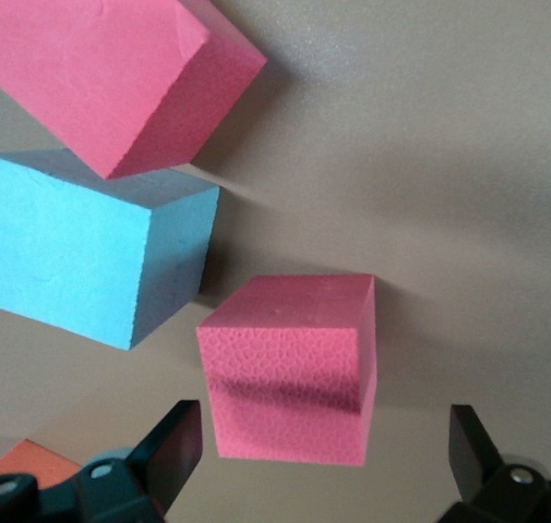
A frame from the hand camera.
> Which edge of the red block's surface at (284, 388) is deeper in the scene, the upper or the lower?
The lower edge.
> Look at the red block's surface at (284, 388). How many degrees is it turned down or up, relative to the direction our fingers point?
12 deg down.
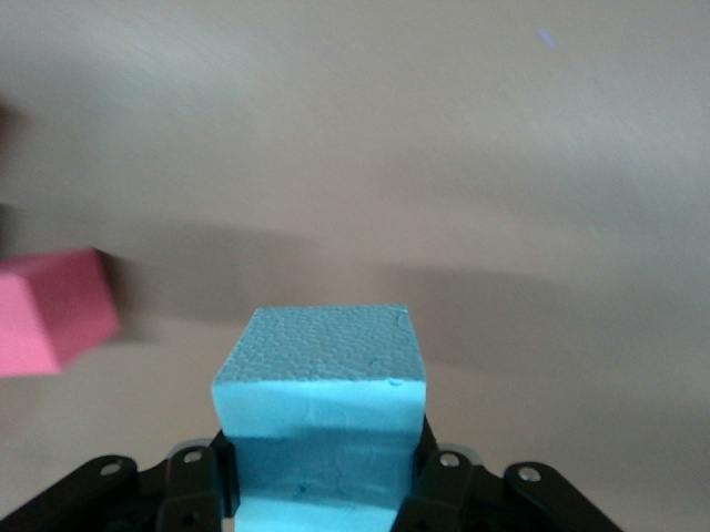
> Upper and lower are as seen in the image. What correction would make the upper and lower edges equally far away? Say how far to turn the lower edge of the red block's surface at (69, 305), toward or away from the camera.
Turn it 6 deg away from the camera.
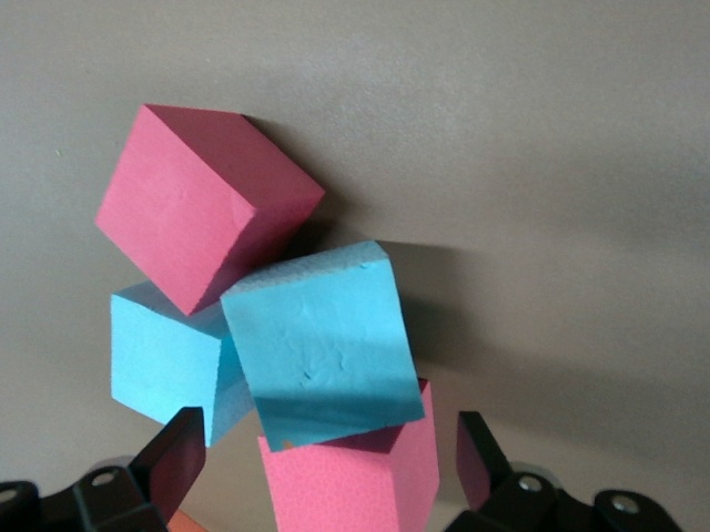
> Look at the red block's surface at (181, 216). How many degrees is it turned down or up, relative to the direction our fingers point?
11 deg down.
